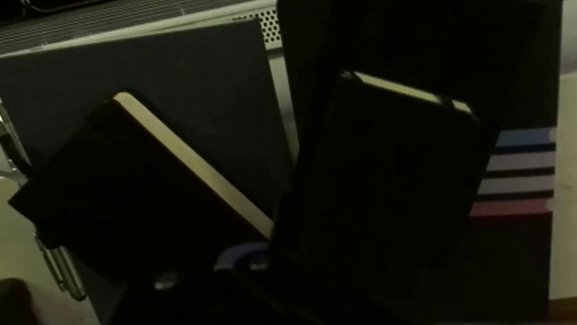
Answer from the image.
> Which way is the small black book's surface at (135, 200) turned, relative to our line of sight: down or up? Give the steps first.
Normal (right, down, forward): x=-0.15, y=0.40, z=-0.90
Result: down
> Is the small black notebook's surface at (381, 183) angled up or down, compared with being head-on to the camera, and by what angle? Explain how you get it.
Normal (right, down, forward): x=-0.16, y=0.40, z=-0.90
Result: 26 degrees down
